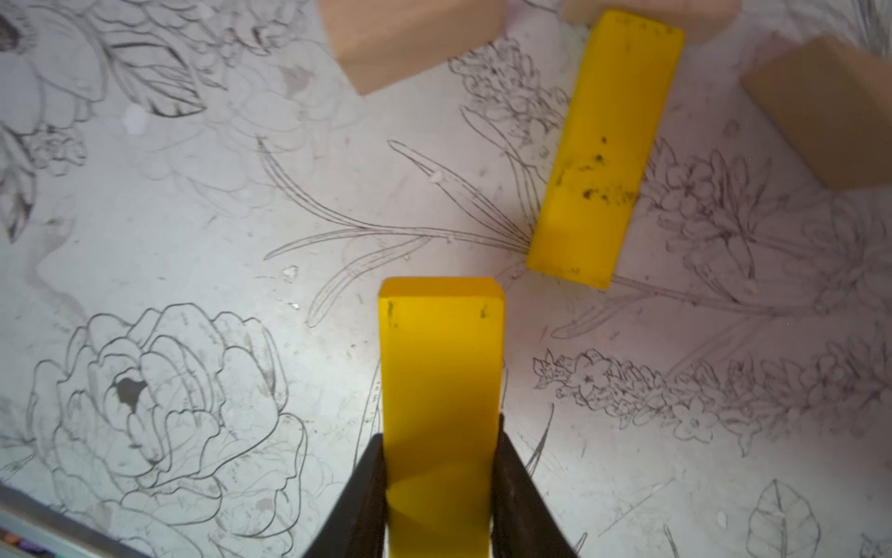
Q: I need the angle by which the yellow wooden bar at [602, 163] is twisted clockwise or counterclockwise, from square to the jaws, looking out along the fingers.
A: CW by 15 degrees.
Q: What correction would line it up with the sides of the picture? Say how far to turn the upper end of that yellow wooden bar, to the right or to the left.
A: Turn it left by 16 degrees.
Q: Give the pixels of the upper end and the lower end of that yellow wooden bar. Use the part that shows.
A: [645, 9] and [569, 279]
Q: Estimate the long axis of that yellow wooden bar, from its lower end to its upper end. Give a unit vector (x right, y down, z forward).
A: (0.25, -0.96, -0.12)
